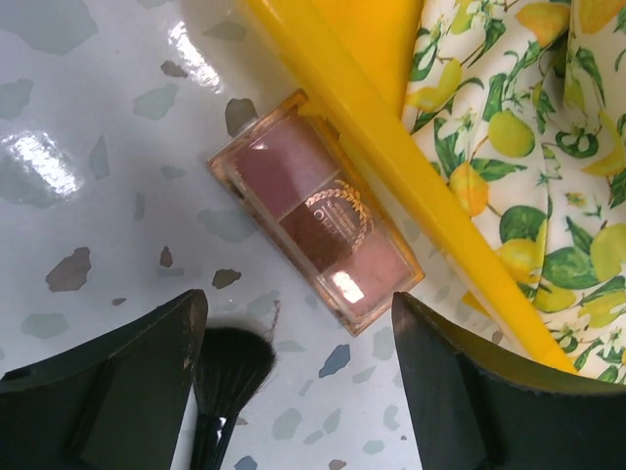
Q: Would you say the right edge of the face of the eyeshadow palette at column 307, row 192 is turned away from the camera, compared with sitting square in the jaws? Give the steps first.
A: Normal (right, down, forward): [0.30, 0.27, -0.91]
Line between the fingertips: [1.00, 0.00, 0.00]
Result: yep
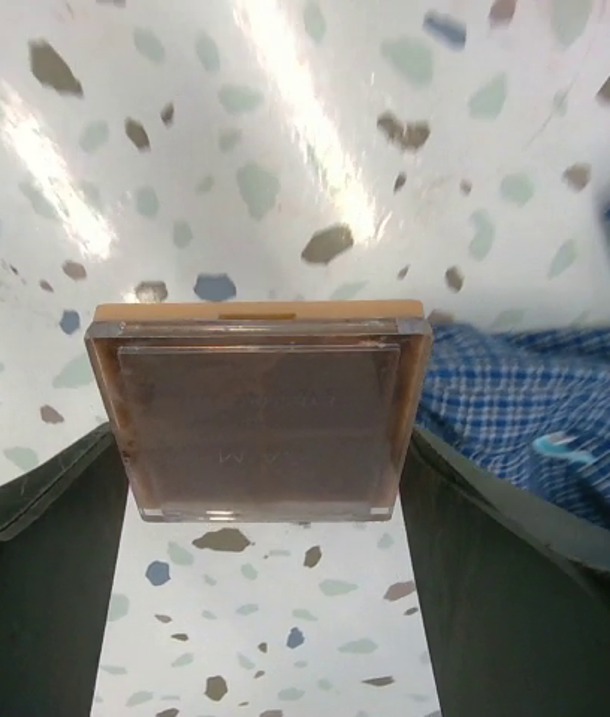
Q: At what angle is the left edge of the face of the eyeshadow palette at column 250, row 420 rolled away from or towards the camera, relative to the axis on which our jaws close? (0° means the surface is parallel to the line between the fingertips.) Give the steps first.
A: Normal (right, down, forward): [0.02, 0.64, -0.77]
Line between the fingertips: [1.00, 0.00, 0.06]
Result: 1 degree away from the camera
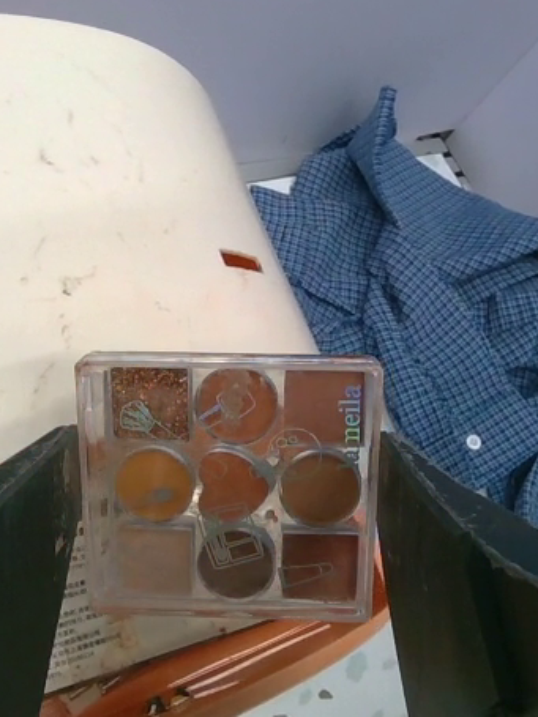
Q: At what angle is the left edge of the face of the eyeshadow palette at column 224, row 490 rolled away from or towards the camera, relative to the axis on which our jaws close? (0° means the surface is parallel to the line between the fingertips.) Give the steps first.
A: Normal (right, down, forward): [-0.01, 0.08, -1.00]
Line between the fingertips: [1.00, 0.00, 0.03]
Result: 2 degrees away from the camera
